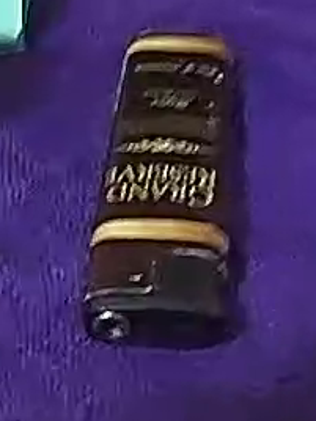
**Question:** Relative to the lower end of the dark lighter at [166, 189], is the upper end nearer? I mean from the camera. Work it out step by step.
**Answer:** Ends: upper [185, 33]; lower [150, 346]
Axis, lower to upper (right, down, forward): (0.07, -0.70, 0.71)
Result: no

